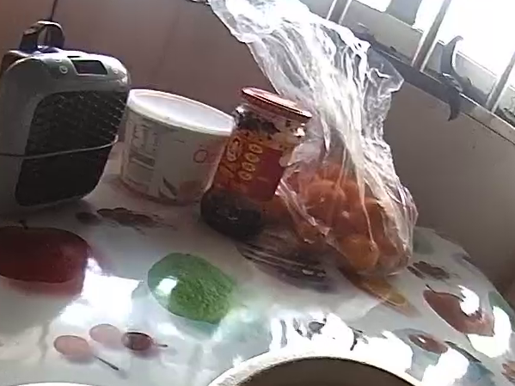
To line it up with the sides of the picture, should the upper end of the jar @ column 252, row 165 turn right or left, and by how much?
Turn it left by 21 degrees.
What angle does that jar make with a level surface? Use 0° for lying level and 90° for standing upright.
90 degrees.
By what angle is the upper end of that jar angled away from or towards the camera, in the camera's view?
Towards by 17 degrees.
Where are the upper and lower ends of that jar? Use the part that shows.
column 280, row 96 and column 225, row 235
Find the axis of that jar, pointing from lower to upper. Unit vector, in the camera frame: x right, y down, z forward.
[0.35, -0.88, -0.33]
